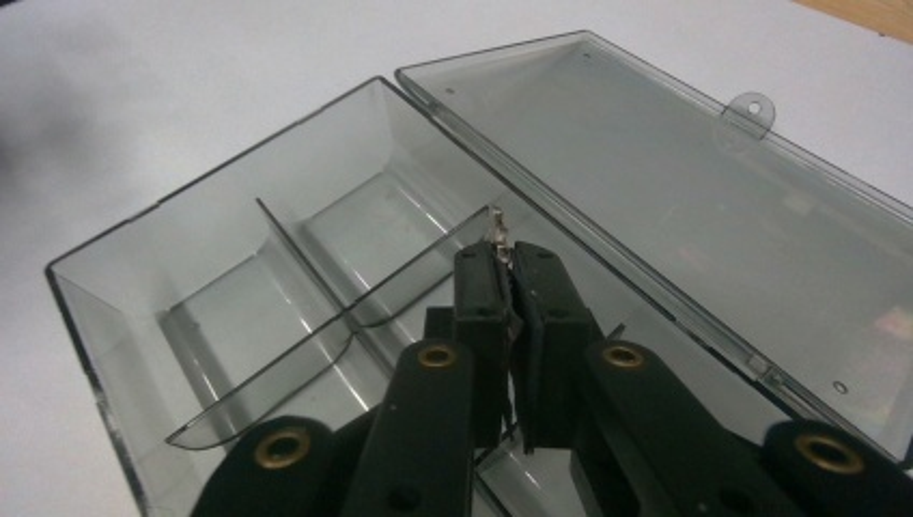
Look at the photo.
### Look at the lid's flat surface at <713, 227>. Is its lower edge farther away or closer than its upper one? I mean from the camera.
Closer.

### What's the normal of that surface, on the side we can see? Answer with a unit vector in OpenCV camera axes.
(-0.07, -0.52, -0.85)

